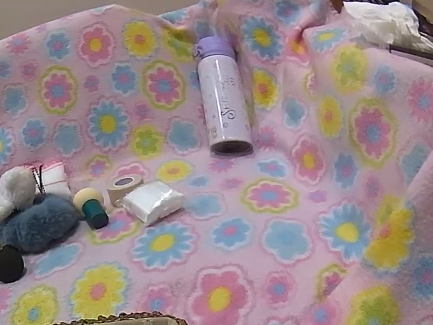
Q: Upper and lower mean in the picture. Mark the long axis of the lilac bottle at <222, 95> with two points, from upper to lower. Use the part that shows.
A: <209, 36> and <233, 155>
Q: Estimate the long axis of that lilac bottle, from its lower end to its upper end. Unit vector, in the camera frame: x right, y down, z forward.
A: x=-0.10, y=-0.94, z=0.33
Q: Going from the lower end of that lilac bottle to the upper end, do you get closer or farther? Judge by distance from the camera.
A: farther
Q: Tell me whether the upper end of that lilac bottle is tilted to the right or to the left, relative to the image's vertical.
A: left
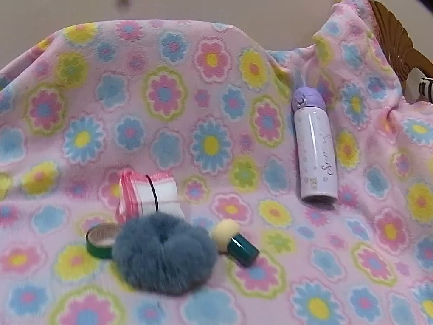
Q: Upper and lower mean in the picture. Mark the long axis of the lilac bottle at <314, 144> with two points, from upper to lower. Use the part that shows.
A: <304, 86> and <319, 204>
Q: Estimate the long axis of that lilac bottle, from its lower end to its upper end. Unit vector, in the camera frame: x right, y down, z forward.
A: x=0.01, y=-0.94, z=0.35
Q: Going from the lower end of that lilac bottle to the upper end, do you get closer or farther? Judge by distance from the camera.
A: farther
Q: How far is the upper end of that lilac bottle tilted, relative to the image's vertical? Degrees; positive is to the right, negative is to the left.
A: -7
